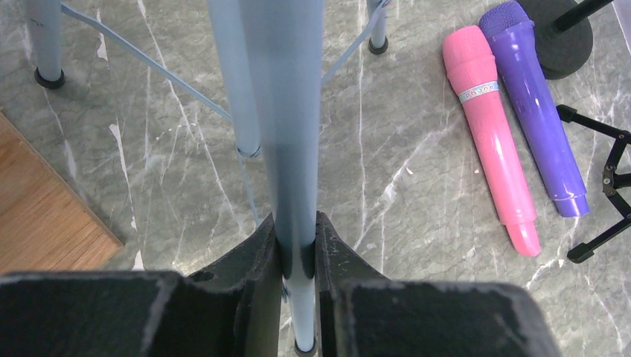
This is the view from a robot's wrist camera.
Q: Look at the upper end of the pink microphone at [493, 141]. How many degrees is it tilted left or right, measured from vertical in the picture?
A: 17° left
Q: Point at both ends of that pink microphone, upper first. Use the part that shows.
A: [459, 29] and [527, 256]
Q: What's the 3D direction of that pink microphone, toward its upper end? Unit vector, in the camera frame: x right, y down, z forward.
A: x=-0.27, y=-0.96, z=0.03
